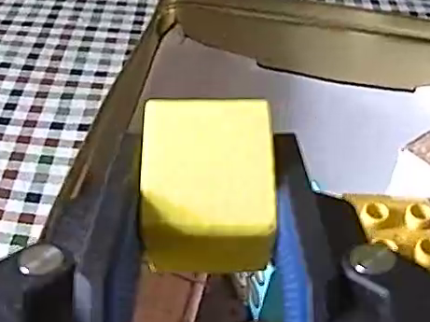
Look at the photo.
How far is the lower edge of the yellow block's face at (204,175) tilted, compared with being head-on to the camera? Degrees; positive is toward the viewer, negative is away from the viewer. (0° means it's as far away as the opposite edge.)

20

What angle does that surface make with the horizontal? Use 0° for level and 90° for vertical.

26°

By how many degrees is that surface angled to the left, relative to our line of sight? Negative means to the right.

2

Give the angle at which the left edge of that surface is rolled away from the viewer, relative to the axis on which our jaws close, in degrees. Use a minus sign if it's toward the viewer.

3

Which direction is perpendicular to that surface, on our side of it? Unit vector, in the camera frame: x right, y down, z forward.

(-0.02, -0.37, -0.93)

